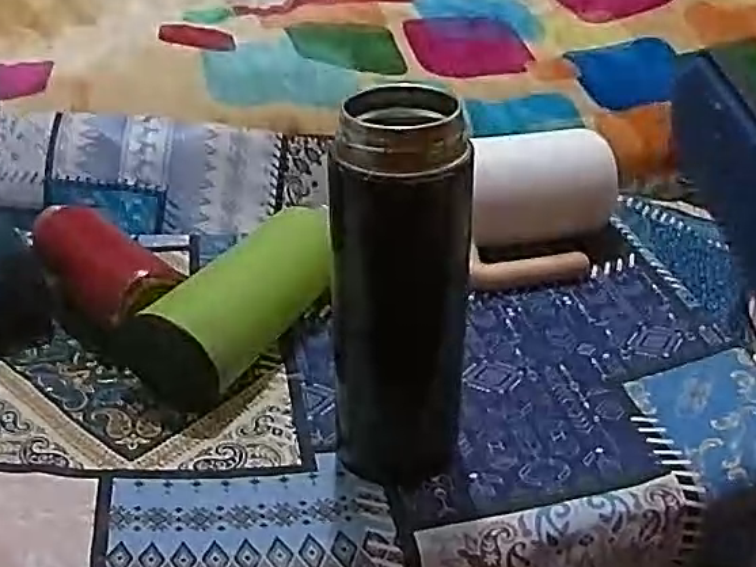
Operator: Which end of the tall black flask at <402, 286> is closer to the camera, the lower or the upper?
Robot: Upper
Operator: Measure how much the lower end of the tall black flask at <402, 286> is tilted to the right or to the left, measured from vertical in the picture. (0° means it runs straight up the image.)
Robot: Left by 2 degrees
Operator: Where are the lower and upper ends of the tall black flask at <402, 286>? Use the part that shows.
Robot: <394, 484> and <406, 84>
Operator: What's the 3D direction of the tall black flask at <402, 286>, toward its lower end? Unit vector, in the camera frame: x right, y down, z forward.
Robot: x=-0.01, y=0.85, z=0.53
